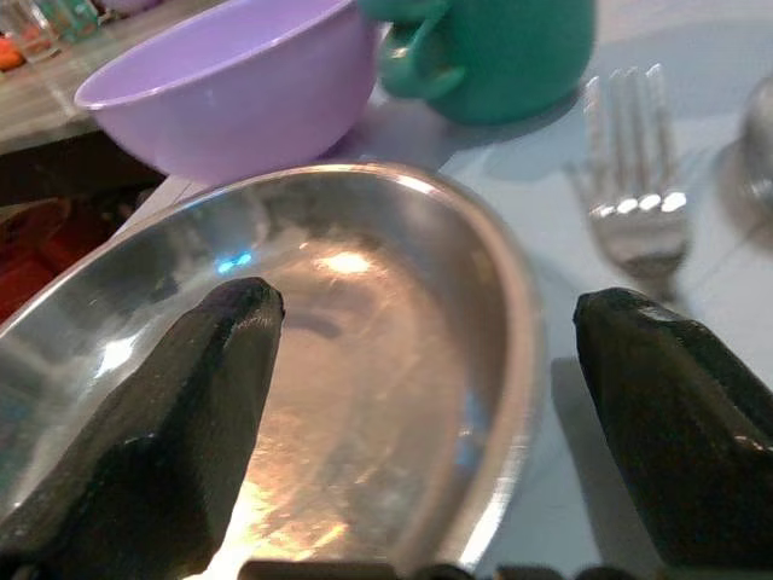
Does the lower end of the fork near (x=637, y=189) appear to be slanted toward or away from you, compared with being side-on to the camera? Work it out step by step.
Ends: lower (x=652, y=304); upper (x=621, y=69)
Axis, upper to lower (right, down, forward): [-0.27, 0.71, -0.65]
Result: Toward
